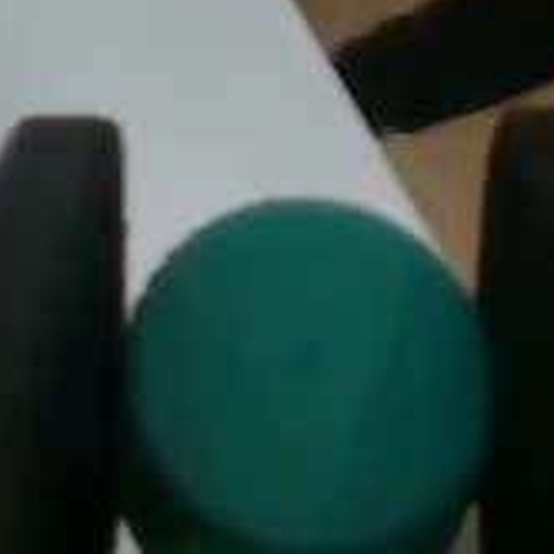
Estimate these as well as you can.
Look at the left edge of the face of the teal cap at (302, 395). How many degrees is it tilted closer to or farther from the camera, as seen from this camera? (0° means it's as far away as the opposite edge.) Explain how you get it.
Normal (right, down, forward): [0.14, -0.57, -0.81]
Result: closer by 10 degrees
